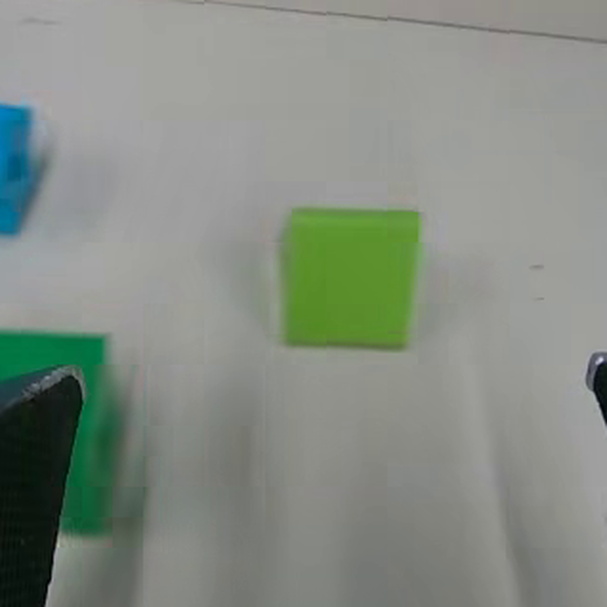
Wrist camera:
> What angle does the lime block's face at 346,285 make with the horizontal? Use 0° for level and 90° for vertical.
80°
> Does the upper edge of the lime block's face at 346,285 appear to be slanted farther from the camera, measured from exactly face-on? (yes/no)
no
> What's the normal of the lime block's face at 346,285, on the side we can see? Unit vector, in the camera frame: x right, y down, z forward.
[0.01, 0.62, -0.78]
